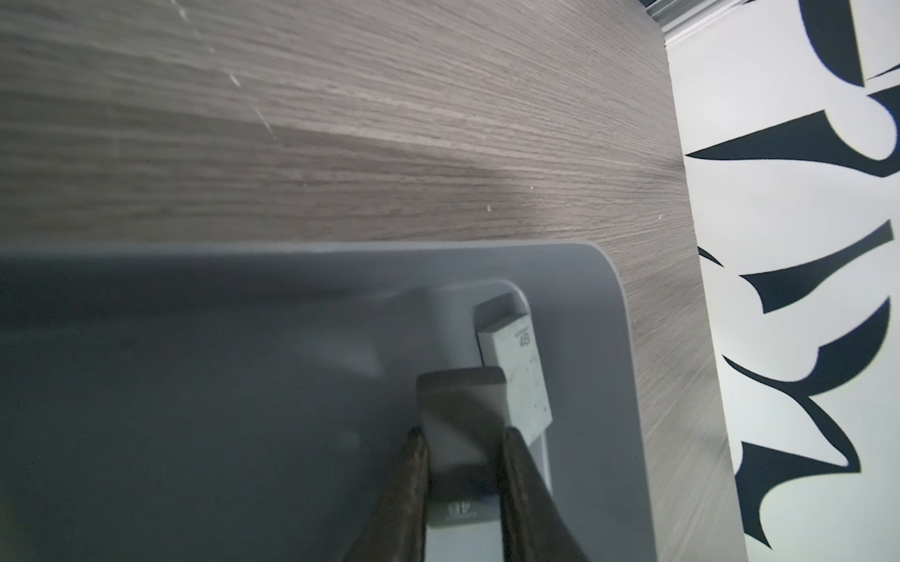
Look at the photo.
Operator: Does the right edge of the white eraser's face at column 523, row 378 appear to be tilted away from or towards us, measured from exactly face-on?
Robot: Away
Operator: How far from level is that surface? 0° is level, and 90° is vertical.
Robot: 3°
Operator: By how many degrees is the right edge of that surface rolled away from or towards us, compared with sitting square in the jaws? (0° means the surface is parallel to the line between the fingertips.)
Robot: 37° away
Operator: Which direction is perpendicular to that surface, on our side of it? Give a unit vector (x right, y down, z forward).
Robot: x=0.59, y=-0.08, z=-0.81
